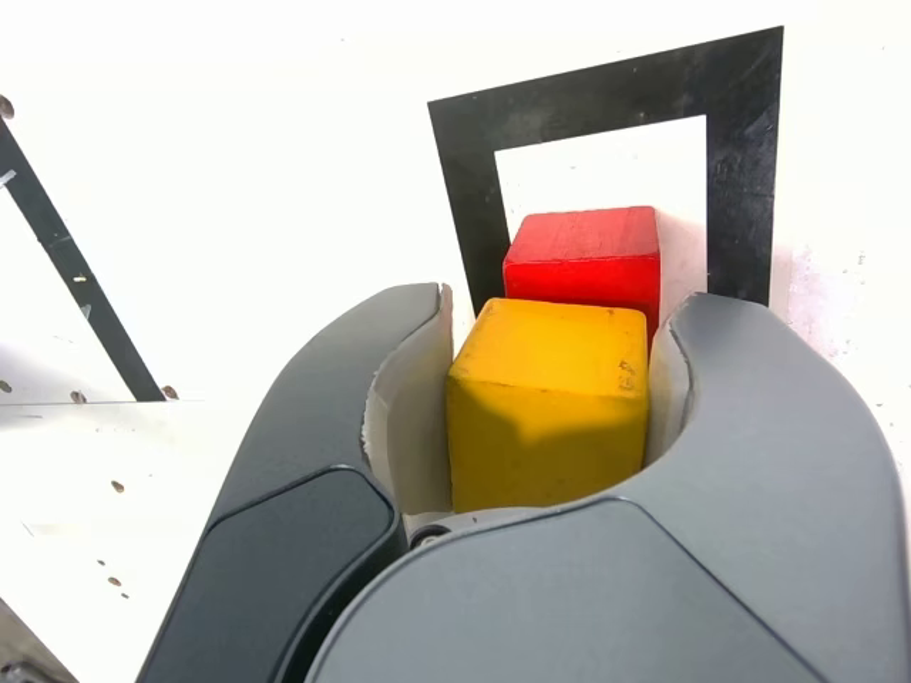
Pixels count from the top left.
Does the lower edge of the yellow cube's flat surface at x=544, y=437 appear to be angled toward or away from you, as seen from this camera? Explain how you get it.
Normal (right, down, forward): [-0.28, 0.31, -0.91]
Result: Away
